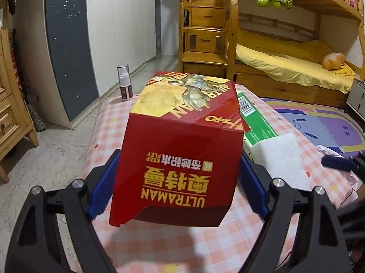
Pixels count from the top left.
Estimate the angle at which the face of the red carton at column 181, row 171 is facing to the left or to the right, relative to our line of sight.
2° right
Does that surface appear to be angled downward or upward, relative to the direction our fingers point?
up
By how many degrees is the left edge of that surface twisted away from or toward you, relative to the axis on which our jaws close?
0°
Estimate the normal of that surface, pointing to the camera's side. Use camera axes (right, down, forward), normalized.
x=0.04, y=-0.06, z=-1.00
